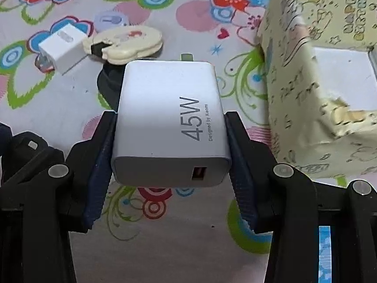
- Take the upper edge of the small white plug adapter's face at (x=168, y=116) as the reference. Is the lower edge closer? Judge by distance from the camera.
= yes
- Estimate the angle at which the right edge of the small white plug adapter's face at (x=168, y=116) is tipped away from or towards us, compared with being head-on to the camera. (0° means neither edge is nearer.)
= away by 1°
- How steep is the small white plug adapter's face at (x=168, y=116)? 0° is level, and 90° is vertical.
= 7°
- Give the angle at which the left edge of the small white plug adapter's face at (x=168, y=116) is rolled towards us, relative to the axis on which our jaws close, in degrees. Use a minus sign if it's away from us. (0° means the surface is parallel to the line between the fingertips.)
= 1
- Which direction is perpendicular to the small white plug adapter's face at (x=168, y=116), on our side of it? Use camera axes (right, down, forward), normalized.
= x=0.07, y=-0.53, z=-0.84
